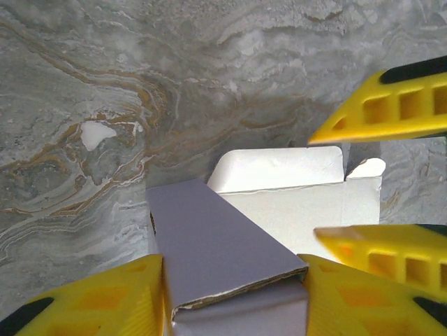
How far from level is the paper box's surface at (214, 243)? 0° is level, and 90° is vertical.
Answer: 90 degrees
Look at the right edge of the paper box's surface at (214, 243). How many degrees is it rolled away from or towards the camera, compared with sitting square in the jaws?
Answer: towards by 4 degrees
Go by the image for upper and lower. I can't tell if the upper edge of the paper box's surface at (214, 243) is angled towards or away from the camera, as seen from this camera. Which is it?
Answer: away
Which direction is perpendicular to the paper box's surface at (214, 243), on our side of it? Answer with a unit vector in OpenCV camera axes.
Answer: [-0.08, -0.98, -0.16]
